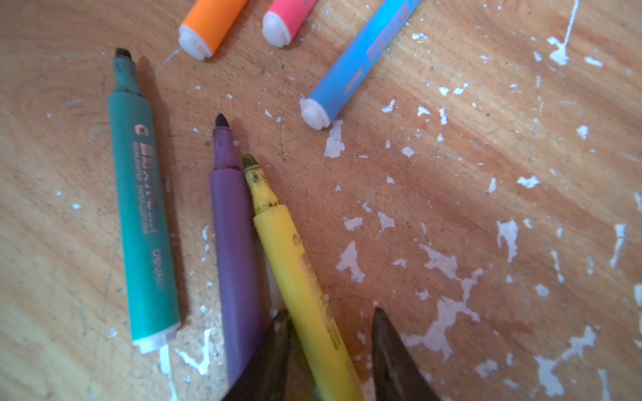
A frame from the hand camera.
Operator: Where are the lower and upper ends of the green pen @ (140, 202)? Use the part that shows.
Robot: (159, 348) and (121, 48)
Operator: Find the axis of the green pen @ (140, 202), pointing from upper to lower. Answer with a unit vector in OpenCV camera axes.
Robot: x=0.24, y=0.96, z=-0.11
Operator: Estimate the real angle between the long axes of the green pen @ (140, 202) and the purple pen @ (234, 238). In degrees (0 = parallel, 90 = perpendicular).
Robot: 4 degrees.
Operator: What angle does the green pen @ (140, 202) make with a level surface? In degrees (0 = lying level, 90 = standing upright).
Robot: 0 degrees.
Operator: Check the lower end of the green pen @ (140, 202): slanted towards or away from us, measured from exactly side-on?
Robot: Towards us.
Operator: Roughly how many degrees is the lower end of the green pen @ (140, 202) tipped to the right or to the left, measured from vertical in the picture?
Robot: To the right by 7 degrees.
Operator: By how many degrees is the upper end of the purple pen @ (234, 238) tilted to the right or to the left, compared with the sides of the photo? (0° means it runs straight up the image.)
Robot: To the left by 6 degrees.
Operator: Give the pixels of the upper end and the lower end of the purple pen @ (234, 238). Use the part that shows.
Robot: (221, 113) and (248, 379)
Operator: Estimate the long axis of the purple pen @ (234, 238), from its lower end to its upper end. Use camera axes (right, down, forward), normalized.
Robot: x=-0.17, y=-0.98, z=0.12
